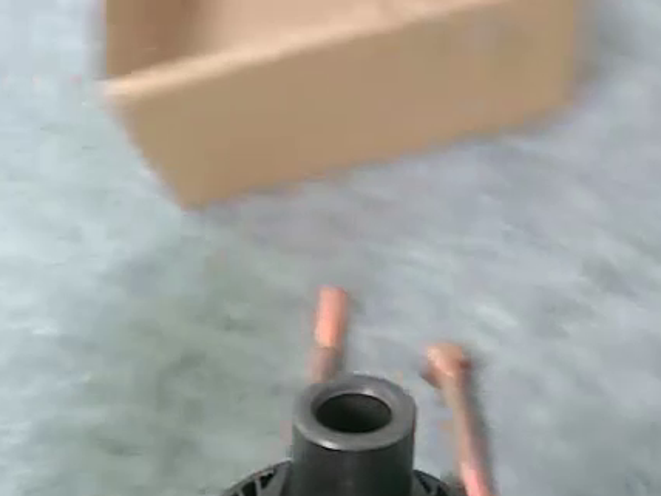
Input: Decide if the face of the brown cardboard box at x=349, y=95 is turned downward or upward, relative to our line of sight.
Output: down
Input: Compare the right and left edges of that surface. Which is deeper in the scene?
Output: right
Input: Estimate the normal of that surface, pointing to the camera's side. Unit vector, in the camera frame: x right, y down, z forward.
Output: [0.13, 0.77, -0.62]
